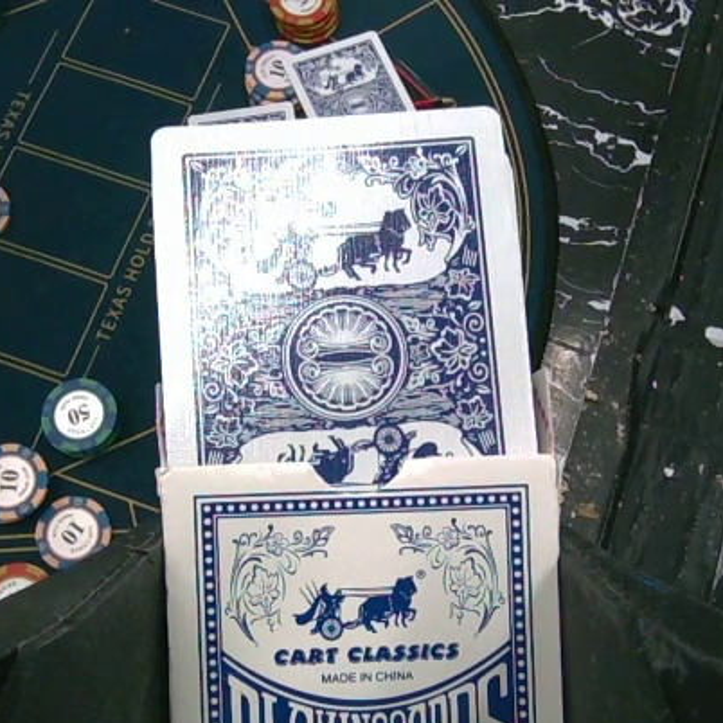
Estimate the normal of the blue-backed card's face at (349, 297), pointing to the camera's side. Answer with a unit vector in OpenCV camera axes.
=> (0.00, -0.24, -0.97)
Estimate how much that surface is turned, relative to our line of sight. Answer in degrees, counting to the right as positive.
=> -1
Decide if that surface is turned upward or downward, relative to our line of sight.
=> upward
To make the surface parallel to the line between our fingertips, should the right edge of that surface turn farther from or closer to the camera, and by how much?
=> 0 degrees
